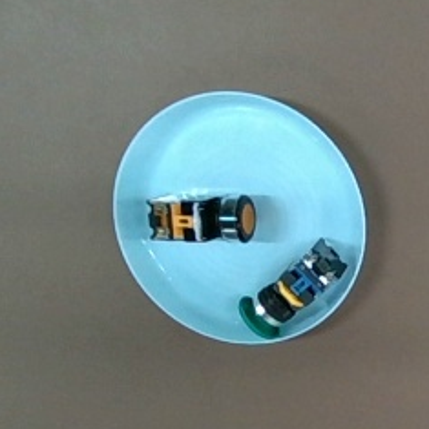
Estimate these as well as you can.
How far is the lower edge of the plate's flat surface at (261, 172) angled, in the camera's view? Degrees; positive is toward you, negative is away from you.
-7
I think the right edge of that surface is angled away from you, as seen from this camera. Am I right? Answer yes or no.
no
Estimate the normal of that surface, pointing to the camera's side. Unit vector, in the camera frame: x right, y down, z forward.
[-0.37, 0.17, -0.91]
